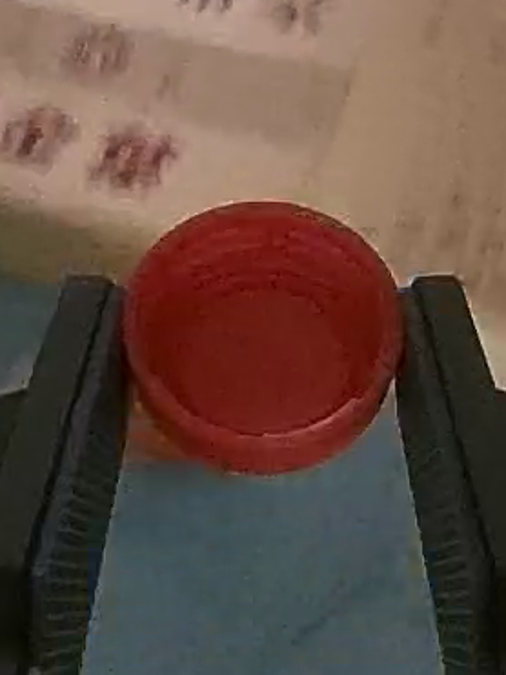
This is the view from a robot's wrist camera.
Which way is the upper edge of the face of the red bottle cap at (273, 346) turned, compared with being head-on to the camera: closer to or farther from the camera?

farther

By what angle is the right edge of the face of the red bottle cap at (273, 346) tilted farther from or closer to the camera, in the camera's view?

1° closer

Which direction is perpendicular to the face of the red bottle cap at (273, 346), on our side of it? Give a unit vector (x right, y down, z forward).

(-0.03, -0.44, -0.90)

